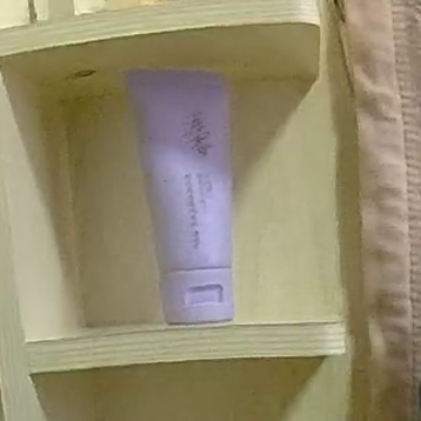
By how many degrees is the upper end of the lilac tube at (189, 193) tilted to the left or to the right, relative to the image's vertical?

5 deg to the left

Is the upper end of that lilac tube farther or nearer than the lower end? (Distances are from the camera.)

farther

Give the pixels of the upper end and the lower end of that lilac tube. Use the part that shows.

(176, 66) and (201, 322)

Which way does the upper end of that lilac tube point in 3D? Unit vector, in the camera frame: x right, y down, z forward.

[-0.08, -0.99, 0.14]

